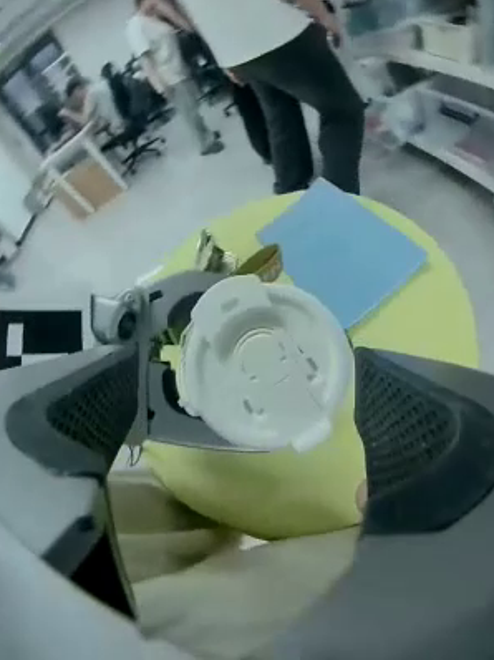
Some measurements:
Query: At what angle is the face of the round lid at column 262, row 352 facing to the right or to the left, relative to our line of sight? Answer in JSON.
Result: {"direction": "left", "degrees": 4}
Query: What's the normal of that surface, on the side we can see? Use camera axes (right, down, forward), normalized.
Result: [-0.13, -0.12, -0.98]
